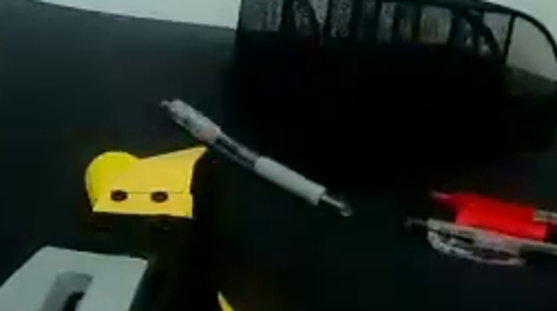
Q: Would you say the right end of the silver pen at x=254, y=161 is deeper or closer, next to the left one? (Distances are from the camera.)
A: closer
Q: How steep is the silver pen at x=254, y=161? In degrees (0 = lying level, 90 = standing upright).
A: 0 degrees
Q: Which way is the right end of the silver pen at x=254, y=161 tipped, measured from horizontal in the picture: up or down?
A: down
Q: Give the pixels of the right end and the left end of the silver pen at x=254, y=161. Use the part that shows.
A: x=351, y=211 and x=162, y=101
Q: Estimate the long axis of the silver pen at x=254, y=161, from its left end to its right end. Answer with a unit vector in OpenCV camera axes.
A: x=0.74, y=0.37, z=-0.56
